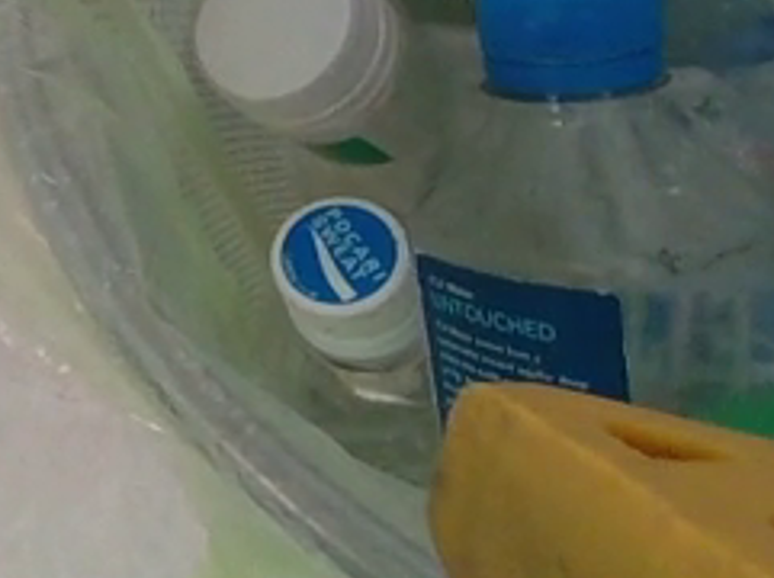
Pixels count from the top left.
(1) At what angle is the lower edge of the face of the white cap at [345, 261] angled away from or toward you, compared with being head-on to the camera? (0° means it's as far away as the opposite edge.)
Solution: toward by 20 deg
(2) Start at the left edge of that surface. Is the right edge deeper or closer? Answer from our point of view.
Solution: closer
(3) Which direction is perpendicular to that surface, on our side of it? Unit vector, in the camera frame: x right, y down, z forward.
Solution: x=-0.24, y=-0.32, z=-0.92
